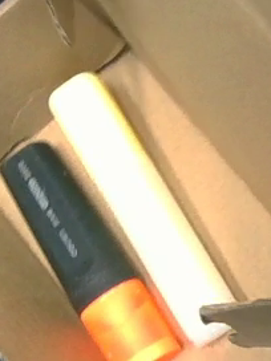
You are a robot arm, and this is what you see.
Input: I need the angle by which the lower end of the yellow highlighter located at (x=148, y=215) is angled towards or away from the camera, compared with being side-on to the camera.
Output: Towards by 20°
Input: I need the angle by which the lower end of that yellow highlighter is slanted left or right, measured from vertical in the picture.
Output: Right by 32°
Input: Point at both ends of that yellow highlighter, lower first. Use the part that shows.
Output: (x=223, y=334) and (x=64, y=80)
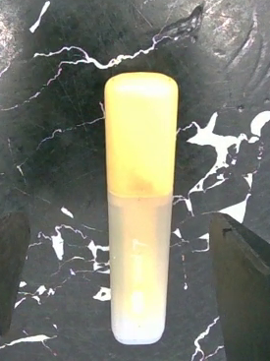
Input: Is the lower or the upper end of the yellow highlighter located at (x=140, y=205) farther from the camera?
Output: Lower
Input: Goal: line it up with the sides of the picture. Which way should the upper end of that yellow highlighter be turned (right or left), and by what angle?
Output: 0°
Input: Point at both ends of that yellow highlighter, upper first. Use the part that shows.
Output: (x=139, y=73) and (x=141, y=344)
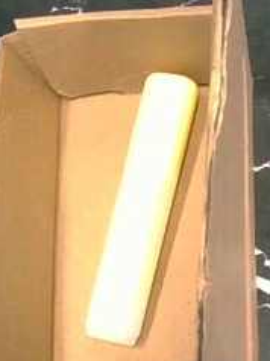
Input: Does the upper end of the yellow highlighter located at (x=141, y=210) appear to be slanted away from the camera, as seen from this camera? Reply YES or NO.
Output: YES
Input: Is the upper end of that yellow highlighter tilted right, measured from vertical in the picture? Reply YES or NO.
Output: YES
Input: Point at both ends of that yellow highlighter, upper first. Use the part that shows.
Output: (x=176, y=74) and (x=108, y=342)
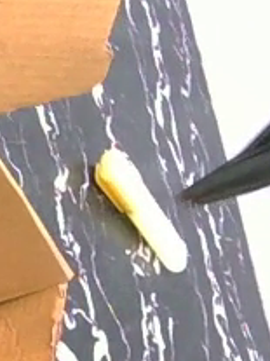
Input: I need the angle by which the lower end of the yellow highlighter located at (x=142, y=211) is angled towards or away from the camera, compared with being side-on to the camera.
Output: Away by 48°
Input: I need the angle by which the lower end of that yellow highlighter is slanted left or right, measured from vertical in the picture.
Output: Right by 36°
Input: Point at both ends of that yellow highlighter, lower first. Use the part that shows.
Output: (x=184, y=269) and (x=101, y=154)
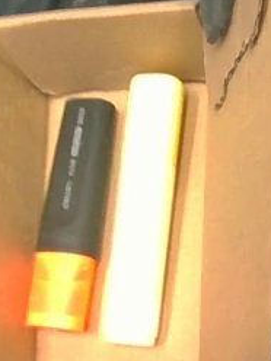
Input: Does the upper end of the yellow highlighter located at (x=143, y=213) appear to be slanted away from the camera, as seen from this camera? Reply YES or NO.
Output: YES
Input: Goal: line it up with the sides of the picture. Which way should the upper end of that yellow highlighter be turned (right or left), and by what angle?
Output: Turn it left by 8°
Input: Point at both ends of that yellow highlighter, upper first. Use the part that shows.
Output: (x=162, y=74) and (x=125, y=344)
